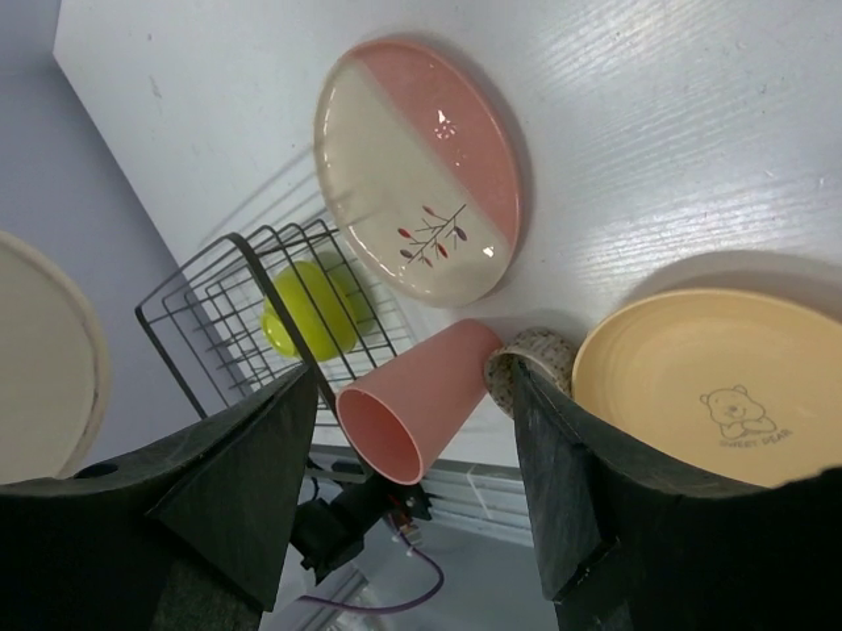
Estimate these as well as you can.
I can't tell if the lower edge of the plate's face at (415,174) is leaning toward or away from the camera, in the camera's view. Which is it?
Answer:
away from the camera
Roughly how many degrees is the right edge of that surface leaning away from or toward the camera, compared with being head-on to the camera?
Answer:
toward the camera by 43°
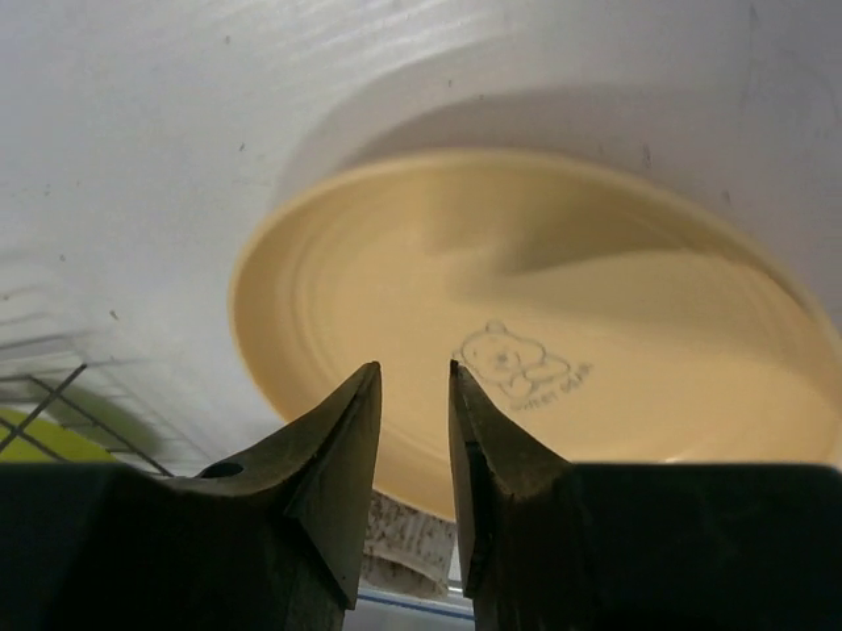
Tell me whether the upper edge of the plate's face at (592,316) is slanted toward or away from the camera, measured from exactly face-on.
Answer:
toward the camera
